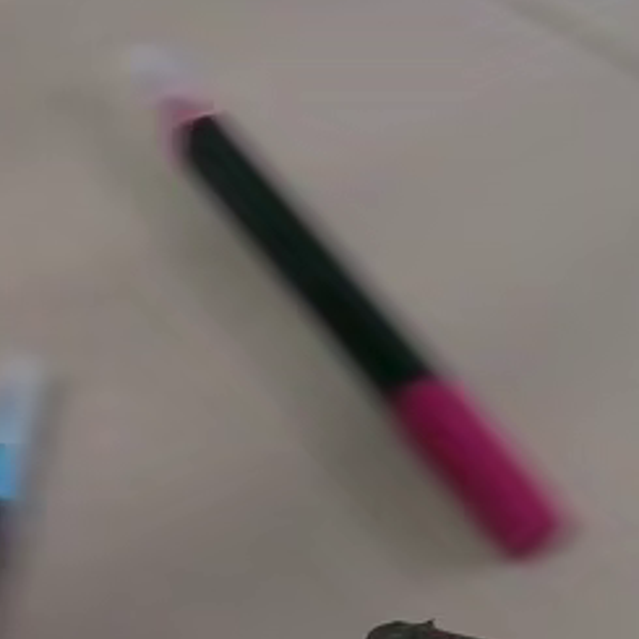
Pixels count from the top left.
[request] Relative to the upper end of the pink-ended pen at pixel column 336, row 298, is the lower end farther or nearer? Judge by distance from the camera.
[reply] nearer
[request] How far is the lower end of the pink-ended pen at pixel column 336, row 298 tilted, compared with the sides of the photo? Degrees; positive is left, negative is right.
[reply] -40
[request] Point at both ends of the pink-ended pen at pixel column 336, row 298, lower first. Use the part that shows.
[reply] column 541, row 548 and column 132, row 55
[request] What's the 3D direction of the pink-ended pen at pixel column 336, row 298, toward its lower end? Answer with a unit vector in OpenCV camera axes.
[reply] [0.51, 0.65, -0.56]
